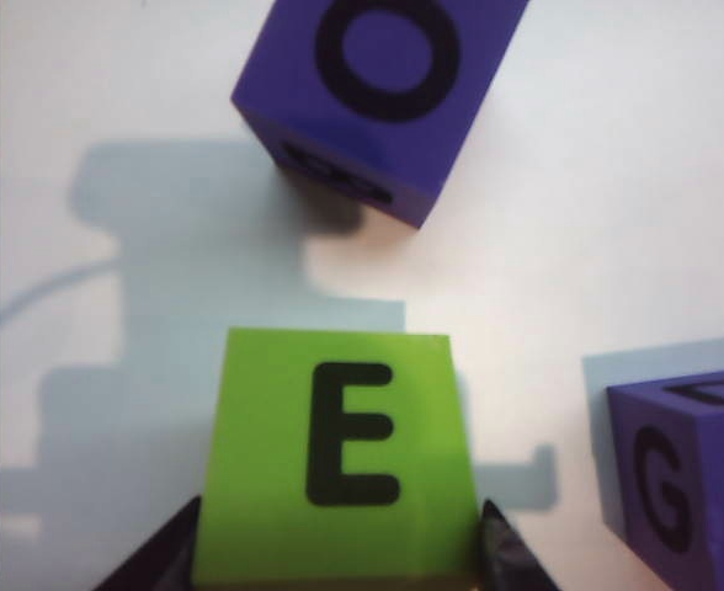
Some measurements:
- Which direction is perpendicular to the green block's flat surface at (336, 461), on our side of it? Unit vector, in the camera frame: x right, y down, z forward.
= x=0.12, y=-0.54, z=-0.83
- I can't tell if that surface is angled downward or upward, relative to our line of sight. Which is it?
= Up
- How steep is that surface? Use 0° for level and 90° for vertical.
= 33°
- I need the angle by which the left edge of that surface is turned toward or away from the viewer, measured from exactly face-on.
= Toward by 4°
